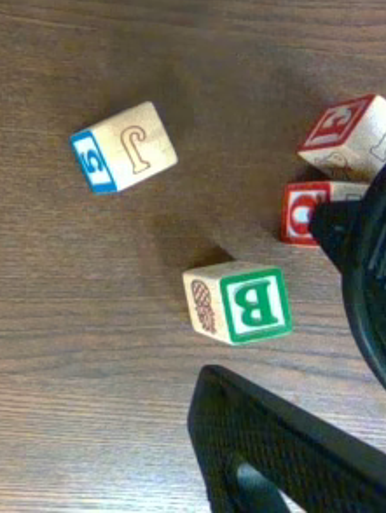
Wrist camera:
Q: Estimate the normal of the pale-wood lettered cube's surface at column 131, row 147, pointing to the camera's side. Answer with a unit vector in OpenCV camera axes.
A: (0.48, 0.07, -0.88)
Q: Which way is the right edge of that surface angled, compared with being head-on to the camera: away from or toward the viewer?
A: away
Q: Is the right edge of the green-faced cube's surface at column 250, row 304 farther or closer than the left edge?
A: farther
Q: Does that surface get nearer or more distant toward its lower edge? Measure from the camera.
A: more distant
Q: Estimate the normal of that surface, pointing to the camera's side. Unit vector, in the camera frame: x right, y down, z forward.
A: (0.46, 0.08, -0.88)
